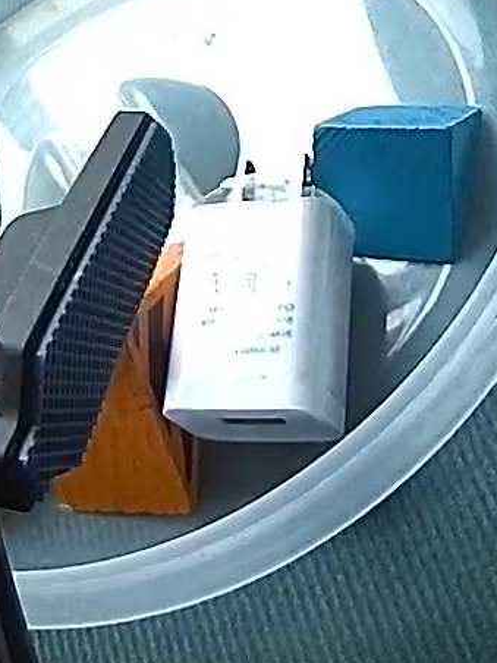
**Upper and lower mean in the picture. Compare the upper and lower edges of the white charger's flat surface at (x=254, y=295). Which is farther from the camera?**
upper

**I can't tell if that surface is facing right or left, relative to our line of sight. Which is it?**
left

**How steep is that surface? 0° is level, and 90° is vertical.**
3 deg

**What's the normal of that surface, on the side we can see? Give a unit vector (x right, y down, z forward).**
(-0.38, -0.35, -0.86)

